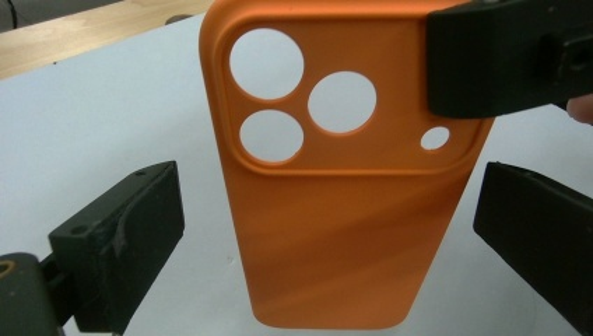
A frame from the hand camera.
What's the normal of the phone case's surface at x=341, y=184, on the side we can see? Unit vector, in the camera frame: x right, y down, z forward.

(-0.03, 0.61, -0.80)

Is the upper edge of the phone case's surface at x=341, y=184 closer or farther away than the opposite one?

Closer

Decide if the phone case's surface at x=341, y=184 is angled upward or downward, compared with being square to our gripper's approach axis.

Downward

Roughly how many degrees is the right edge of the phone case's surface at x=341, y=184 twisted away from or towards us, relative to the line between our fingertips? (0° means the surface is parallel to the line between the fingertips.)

Towards us by 2°

